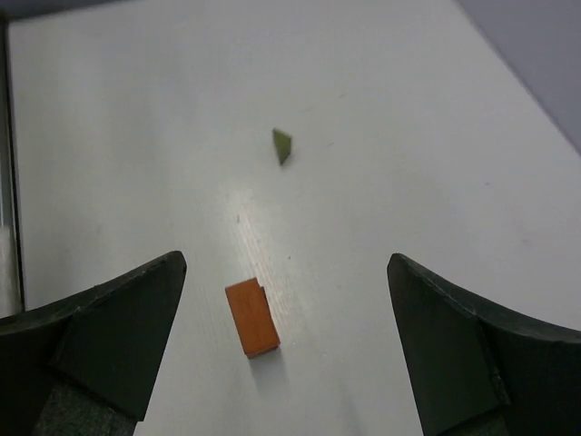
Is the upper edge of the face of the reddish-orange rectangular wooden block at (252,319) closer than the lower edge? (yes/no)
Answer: No
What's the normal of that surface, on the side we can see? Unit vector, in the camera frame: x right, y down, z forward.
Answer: x=0.02, y=-0.41, z=-0.91
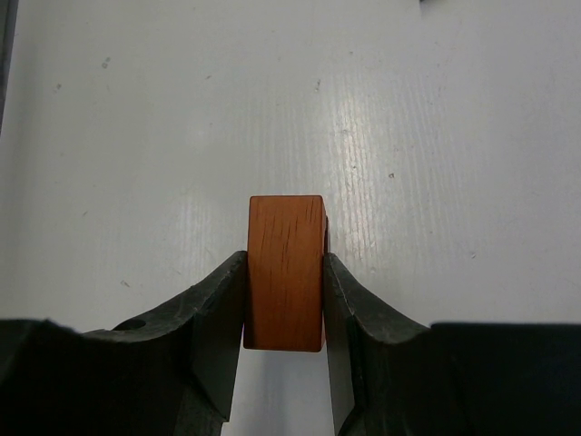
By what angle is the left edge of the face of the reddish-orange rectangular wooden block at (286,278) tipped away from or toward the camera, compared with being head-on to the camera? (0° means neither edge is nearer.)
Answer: Away by 6 degrees
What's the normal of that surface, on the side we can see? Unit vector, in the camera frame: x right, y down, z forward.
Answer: x=-0.10, y=-0.19, z=-0.98
